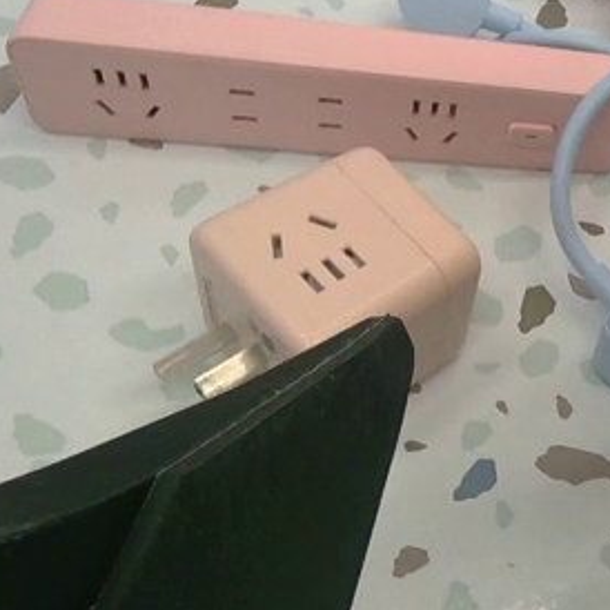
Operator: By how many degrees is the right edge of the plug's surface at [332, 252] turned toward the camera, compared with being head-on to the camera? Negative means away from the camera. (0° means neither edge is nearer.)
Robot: 1
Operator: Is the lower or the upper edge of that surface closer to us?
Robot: Lower.
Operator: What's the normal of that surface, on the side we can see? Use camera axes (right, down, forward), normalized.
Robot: x=-0.05, y=-0.53, z=-0.85
